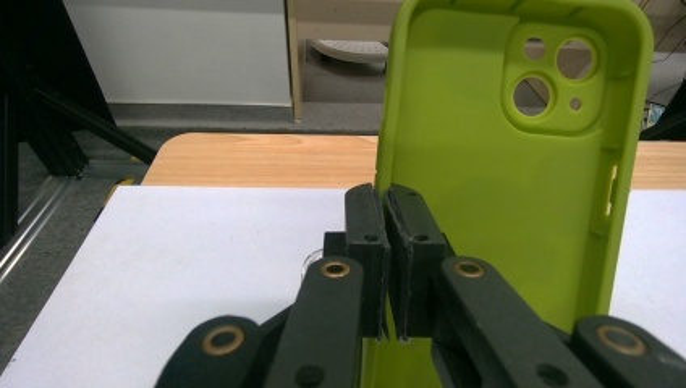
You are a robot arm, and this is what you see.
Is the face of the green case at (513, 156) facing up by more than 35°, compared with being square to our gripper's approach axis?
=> no
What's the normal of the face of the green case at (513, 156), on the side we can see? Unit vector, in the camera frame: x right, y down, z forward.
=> (0.02, 0.08, -1.00)
